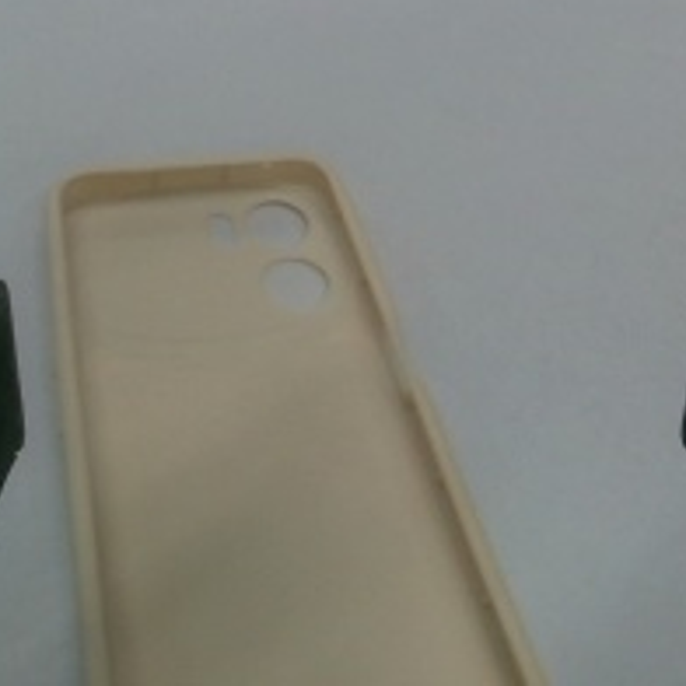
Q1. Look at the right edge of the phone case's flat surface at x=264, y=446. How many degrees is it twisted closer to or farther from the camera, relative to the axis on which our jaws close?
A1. 8 degrees farther from the camera

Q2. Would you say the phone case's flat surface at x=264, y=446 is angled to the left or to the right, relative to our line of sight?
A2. to the right

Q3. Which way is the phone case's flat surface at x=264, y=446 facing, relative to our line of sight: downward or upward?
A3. upward

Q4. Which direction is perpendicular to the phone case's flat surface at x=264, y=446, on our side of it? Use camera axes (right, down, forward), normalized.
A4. (0.21, -0.55, -0.81)

